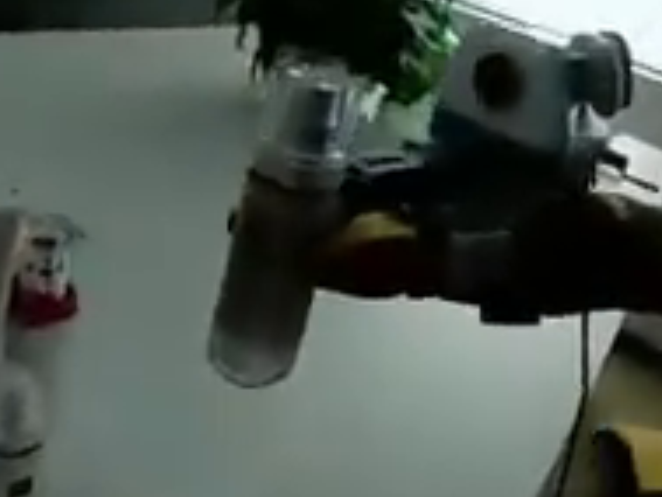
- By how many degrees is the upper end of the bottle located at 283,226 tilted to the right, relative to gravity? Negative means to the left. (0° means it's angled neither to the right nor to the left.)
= -2
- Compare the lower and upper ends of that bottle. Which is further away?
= the lower end
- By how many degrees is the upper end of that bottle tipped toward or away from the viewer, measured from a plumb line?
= 6° away from the viewer
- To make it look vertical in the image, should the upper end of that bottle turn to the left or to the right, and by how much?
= turn it 14° to the left
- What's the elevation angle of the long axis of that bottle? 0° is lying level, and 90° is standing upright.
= 83°
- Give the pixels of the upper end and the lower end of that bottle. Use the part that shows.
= 320,65 and 242,386
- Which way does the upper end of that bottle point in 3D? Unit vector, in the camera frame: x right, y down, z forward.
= [0.24, -0.92, -0.32]
